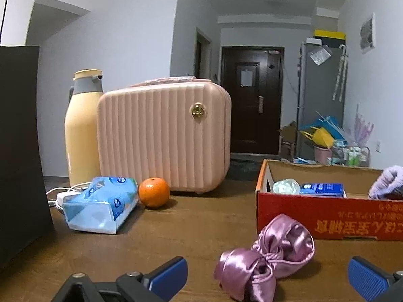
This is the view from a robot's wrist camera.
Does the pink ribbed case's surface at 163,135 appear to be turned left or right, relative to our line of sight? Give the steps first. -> Normal (right, down, forward): (-0.25, 0.17, -0.95)
Result: left
